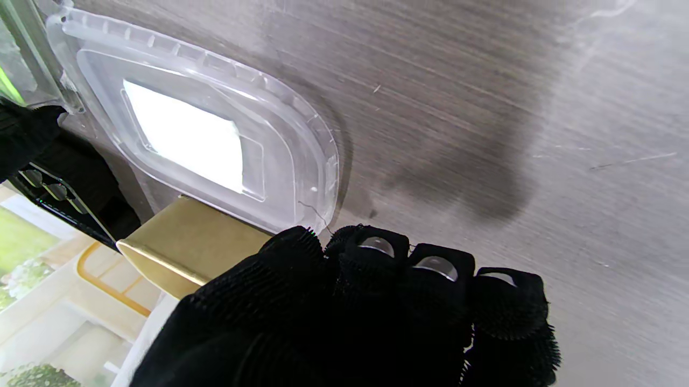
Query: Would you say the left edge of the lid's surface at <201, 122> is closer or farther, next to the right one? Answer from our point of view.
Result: farther
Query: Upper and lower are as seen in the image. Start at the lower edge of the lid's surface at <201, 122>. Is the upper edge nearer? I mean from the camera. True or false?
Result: true
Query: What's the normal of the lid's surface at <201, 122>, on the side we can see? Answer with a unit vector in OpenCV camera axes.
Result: (-0.38, 0.70, -0.60)
